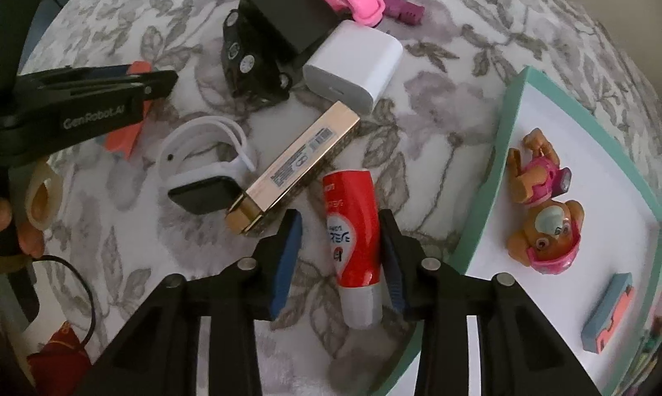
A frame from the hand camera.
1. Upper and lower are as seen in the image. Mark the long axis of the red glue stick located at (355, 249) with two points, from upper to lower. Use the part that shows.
(345, 170) and (365, 328)
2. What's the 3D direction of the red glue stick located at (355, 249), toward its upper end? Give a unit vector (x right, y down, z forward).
(-0.12, -0.99, -0.01)
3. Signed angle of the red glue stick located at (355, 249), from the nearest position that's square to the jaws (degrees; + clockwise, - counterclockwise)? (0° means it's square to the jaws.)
-8
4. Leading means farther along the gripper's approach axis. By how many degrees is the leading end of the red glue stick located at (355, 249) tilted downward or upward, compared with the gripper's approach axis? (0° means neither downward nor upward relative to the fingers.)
Upward by 65°.
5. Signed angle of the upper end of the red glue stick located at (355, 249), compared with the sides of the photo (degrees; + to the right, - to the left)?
-7
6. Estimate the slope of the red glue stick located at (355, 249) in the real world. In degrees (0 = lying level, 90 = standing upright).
8°.
